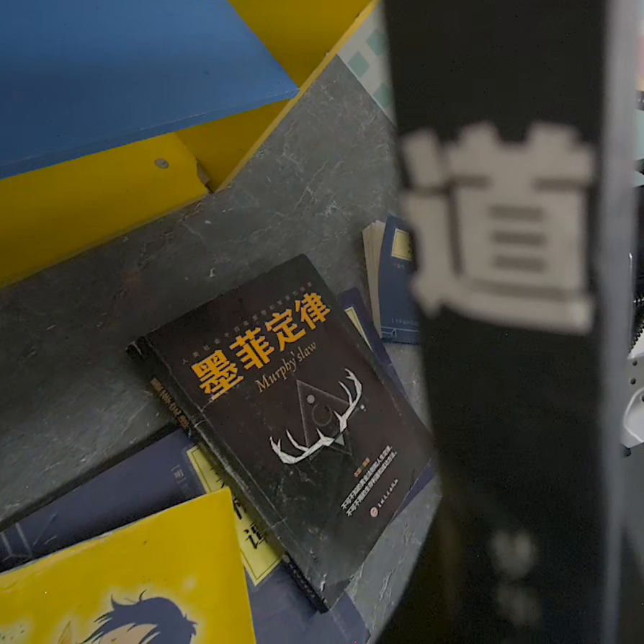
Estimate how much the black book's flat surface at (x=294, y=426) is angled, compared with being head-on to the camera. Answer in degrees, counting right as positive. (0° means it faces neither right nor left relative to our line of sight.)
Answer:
28
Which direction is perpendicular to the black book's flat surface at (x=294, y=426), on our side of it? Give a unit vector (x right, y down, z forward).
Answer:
x=0.49, y=-0.40, z=-0.78
